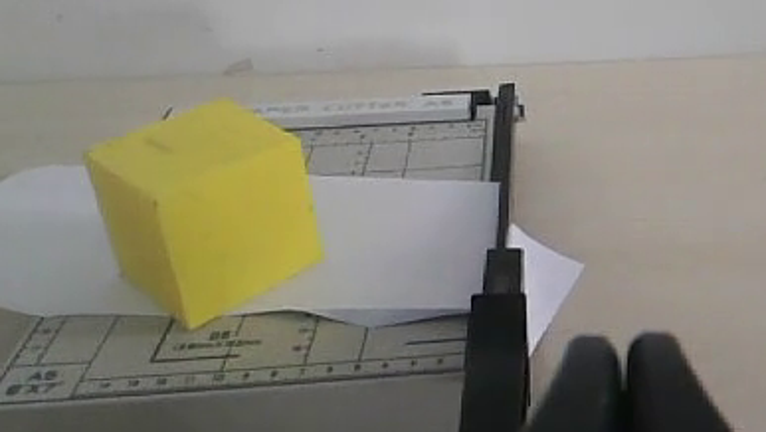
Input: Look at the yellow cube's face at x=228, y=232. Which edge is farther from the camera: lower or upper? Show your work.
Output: Normal (right, down, forward): [0.58, 0.35, -0.73]
Result: The lower edge.
